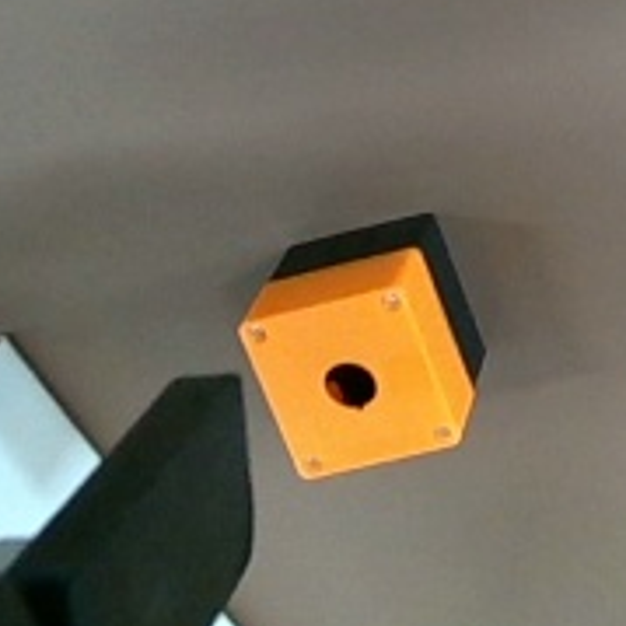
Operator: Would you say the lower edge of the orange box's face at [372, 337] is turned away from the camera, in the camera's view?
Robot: yes
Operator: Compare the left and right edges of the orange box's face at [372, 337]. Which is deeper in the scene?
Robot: the left edge
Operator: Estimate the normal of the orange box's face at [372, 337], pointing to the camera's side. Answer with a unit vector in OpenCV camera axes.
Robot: (-0.27, 0.52, -0.81)
